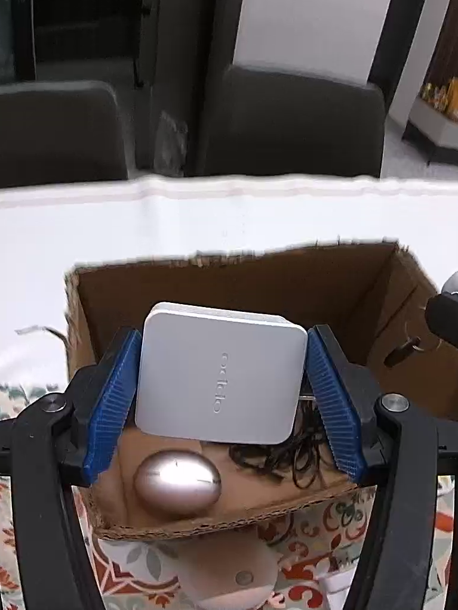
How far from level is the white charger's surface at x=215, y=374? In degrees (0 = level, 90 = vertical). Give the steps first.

Normal (right, down, forward): [0.11, -0.28, -0.96]
Up: [0.14, -0.58, -0.80]
Result: 20°

